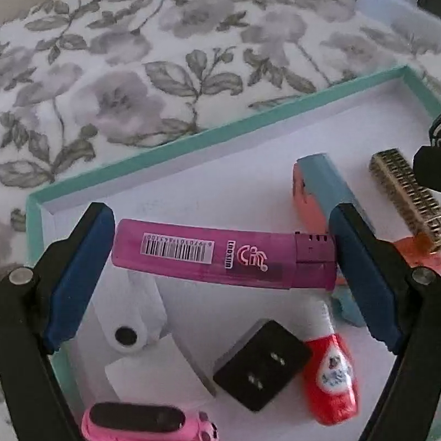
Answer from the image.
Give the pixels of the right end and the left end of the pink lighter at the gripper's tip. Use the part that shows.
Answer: (337,263) and (113,242)
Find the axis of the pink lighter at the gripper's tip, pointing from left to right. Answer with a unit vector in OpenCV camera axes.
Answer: (0.98, 0.08, -0.19)
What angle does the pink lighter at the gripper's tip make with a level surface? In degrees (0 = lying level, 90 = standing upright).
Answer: 6°
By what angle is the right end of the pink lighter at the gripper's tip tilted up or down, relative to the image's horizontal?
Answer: 5° down
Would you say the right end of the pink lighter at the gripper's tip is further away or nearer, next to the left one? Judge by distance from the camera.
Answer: Nearer
